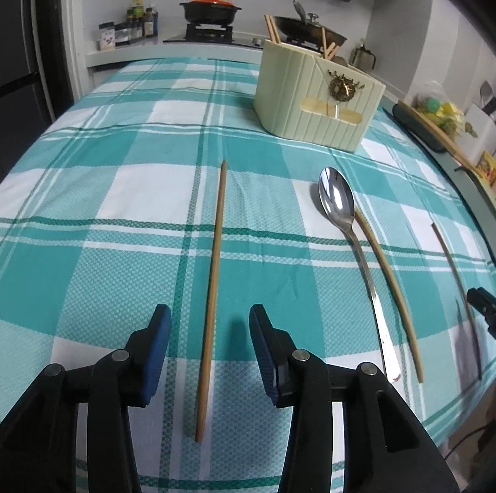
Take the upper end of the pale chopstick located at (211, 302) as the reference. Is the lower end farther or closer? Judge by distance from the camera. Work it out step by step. Ends: lower (197, 442); upper (223, 160)
Axis, upper to lower (right, down, forward): [0.00, 0.82, -0.57]
Result: Closer.
